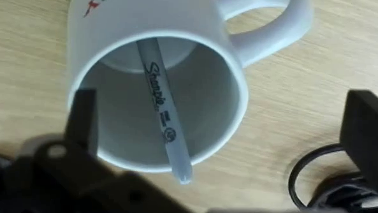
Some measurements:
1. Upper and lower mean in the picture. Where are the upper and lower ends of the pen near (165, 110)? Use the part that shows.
(145, 39) and (186, 183)
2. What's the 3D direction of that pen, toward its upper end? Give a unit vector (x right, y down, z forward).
x=-0.27, y=-0.94, z=0.22
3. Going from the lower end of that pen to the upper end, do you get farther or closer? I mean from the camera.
farther
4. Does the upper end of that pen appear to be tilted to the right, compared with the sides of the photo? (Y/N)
N
